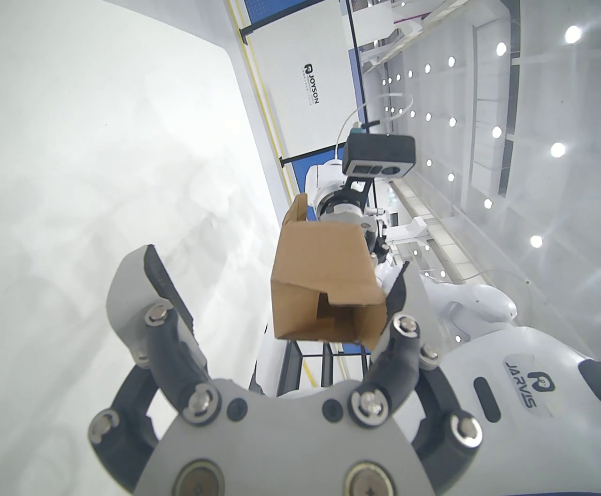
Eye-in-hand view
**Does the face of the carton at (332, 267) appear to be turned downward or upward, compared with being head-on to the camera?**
Up.

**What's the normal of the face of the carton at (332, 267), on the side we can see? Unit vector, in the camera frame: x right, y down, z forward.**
x=0.03, y=-0.77, z=-0.63

